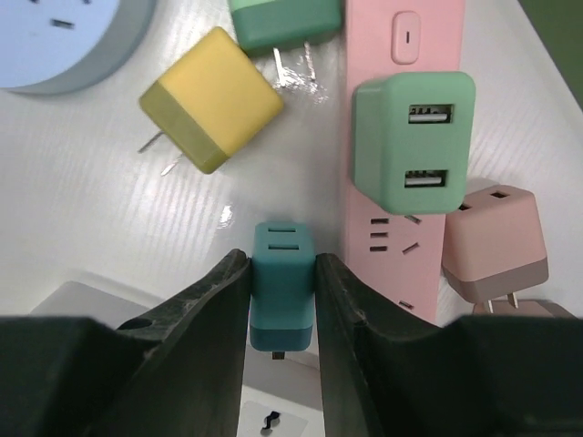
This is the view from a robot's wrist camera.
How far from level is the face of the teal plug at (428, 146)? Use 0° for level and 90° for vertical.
1°.

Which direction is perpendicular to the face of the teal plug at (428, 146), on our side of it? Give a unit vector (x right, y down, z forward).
[0.02, 0.28, -0.96]

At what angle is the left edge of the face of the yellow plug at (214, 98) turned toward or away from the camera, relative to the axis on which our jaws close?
Toward by 3°.

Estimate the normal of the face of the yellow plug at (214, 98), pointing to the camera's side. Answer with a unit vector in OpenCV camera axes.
[0.06, 0.25, -0.97]

